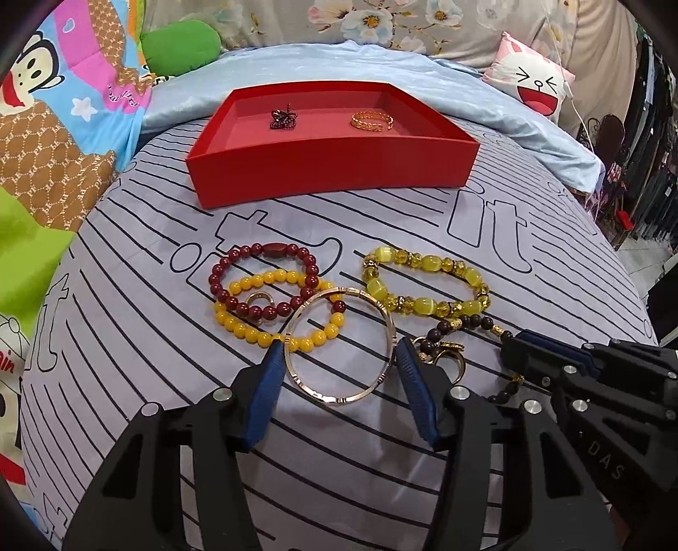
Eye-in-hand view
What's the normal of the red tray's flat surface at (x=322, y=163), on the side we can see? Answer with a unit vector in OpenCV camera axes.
x=0.20, y=0.81, z=-0.55
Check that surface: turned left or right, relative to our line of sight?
Right.
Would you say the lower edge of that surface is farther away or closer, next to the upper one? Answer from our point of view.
Farther away.
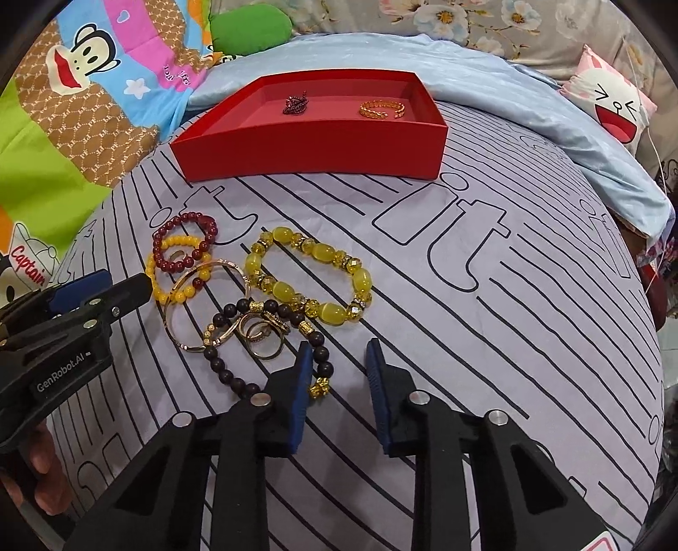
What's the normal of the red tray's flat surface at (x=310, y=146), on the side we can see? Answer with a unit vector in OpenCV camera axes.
x=-0.12, y=0.84, z=-0.52
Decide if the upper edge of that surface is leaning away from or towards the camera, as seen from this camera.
Towards.
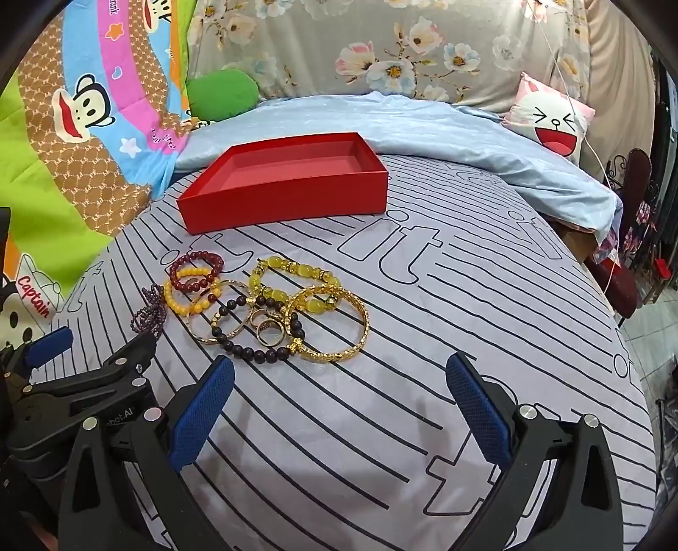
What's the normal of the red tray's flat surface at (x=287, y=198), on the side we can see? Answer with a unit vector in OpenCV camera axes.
x=0.04, y=0.70, z=-0.72
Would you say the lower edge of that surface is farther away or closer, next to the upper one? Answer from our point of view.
Farther away.
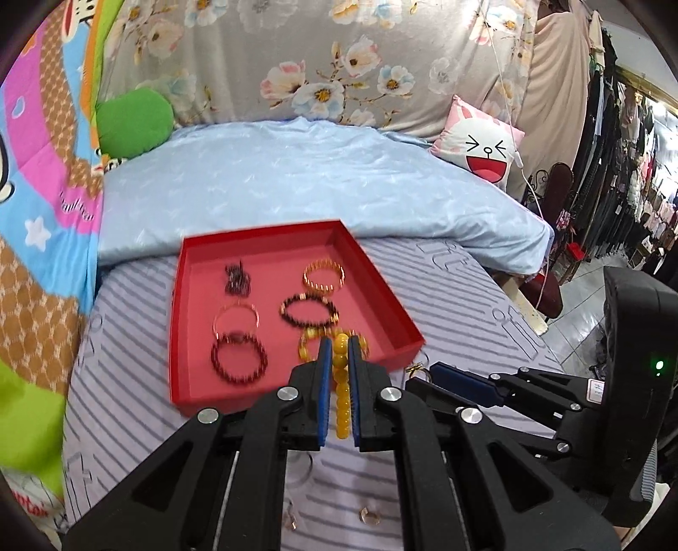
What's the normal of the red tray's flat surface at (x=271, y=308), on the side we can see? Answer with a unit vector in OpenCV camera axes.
x=0.13, y=-0.74, z=-0.66
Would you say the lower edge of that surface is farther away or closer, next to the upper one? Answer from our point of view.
Closer.
